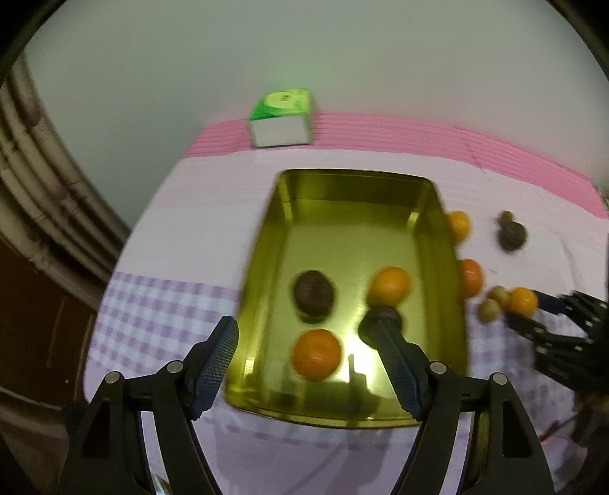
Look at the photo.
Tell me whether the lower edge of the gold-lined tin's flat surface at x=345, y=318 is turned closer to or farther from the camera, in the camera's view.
closer
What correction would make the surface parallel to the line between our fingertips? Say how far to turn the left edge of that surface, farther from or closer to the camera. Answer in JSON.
{"turn": "closer", "degrees": 6}
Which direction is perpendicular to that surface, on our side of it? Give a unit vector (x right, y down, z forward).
[-0.09, -0.55, -0.83]
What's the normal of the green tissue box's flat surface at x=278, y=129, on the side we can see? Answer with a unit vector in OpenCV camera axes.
[-0.04, 0.82, -0.58]
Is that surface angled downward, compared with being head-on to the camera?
yep
